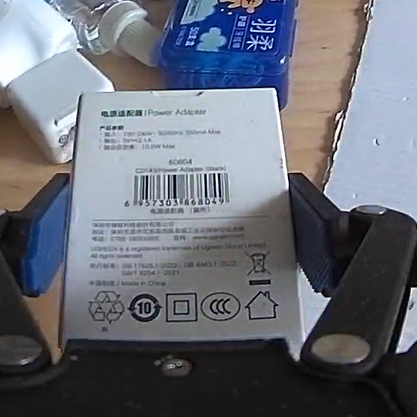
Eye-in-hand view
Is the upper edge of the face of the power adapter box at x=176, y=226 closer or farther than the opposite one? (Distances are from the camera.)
farther
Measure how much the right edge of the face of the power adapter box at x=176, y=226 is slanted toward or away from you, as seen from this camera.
toward me by 3 degrees
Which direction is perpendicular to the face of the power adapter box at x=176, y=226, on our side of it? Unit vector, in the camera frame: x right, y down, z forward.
(0.00, -0.38, -0.93)
